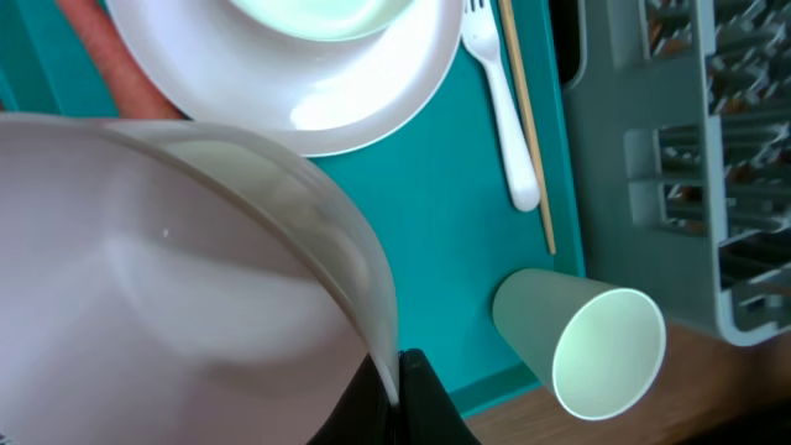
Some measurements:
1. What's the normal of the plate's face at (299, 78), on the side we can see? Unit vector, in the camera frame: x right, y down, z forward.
(0.26, 0.15, -0.95)
